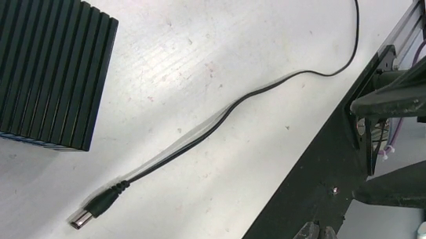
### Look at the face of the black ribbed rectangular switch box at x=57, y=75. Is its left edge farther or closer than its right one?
Closer.

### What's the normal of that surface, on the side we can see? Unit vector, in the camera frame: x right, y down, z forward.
x=0.65, y=-0.04, z=-0.76

